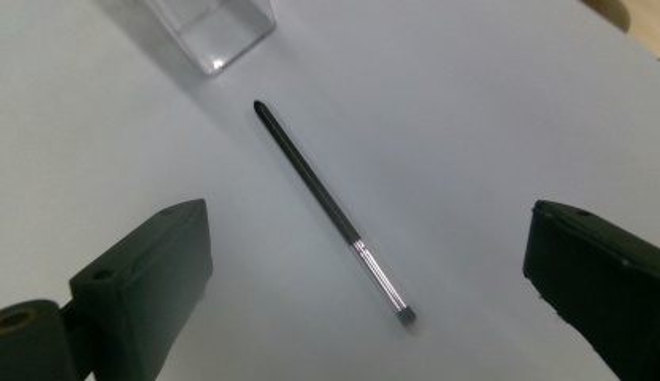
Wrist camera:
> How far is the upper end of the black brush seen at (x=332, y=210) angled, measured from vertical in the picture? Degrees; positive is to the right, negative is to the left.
-36
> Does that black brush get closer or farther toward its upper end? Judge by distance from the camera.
farther
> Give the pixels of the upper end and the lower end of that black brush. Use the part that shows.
(x=255, y=101) and (x=412, y=322)
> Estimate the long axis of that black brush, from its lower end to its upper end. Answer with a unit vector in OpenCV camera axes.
(-0.57, -0.79, 0.20)
